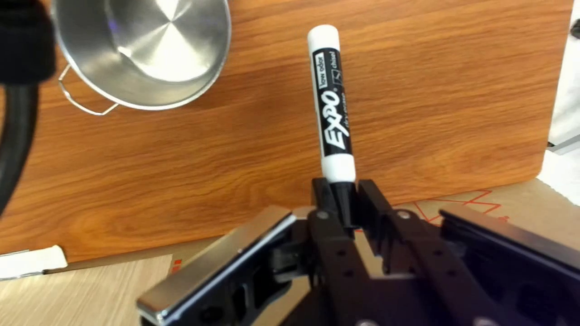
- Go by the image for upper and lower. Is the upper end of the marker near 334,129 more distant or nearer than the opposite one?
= More distant
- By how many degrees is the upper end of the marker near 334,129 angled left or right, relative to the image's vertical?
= 7° left
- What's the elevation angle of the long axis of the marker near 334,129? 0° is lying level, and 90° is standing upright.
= 39°
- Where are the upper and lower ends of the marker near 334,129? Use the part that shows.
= 321,25 and 346,227
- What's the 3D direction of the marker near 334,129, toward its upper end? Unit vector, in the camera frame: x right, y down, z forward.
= x=-0.09, y=-0.97, z=0.24
